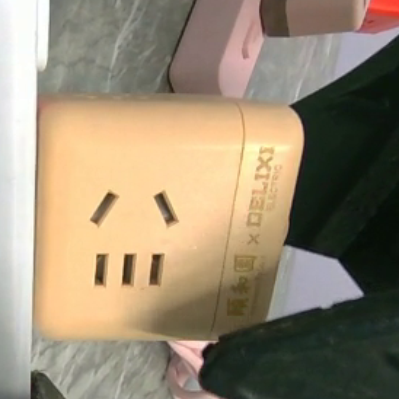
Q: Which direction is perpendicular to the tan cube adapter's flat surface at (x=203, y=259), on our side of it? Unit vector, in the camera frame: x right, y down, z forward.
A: [0.35, 0.19, -0.92]
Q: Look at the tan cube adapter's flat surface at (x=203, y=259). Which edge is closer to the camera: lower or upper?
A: the upper edge
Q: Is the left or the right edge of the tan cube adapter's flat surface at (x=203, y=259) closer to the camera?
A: the left edge
